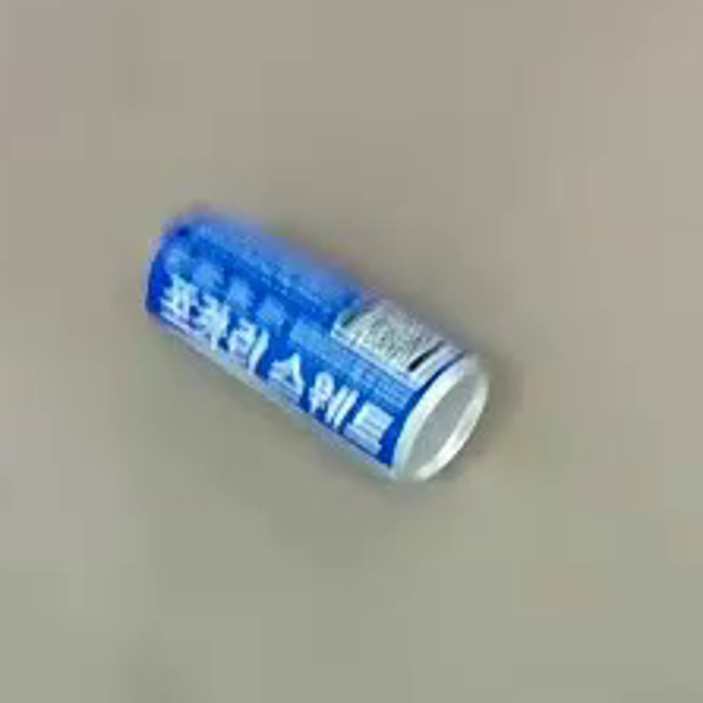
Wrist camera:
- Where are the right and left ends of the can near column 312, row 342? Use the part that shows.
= column 467, row 440 and column 155, row 248
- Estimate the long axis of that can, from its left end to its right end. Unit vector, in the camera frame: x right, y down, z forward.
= [0.77, 0.47, -0.44]
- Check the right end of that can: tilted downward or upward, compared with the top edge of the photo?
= Downward.
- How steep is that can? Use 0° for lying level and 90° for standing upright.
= 1°.
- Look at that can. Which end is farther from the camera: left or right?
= The left end.
